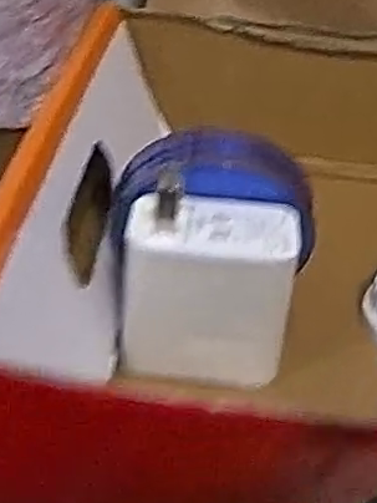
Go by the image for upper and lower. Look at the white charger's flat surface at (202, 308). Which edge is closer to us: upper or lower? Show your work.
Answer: Normal (right, down, forward): [-0.06, 0.58, -0.81]
Result: upper
